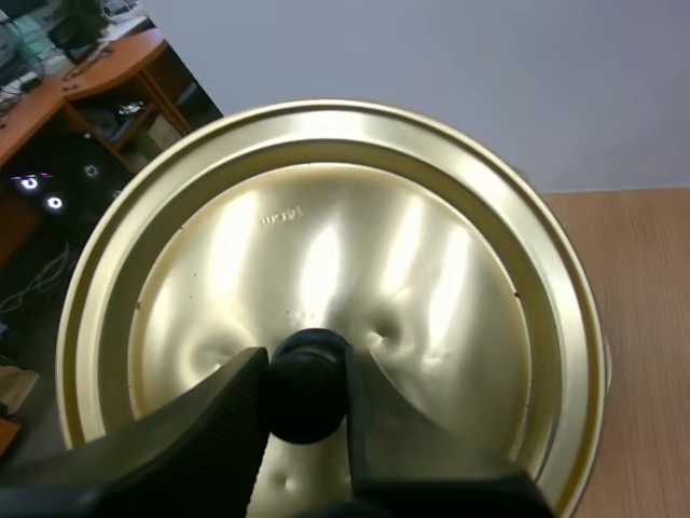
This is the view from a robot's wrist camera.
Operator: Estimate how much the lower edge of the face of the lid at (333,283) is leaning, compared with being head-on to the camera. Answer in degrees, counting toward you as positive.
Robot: 1
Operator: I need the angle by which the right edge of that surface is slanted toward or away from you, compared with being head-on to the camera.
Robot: 8° toward me
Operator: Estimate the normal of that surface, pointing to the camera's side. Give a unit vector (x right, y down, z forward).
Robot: x=-0.10, y=-0.08, z=-0.99
